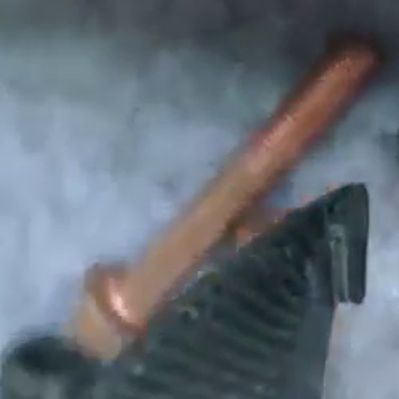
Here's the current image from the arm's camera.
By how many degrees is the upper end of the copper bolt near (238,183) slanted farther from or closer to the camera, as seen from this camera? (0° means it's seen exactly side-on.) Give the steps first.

Ends: upper (371,44); lower (82,347)
Axis, lower to upper (right, down, forward): [0.56, -0.63, -0.54]
Result: 33 degrees closer to the camera

